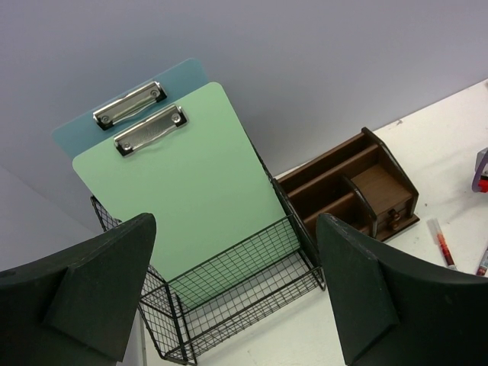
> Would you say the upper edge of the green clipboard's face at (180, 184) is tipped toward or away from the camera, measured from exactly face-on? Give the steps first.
Normal (right, down, forward): (0.24, 0.30, -0.92)
Result: toward the camera
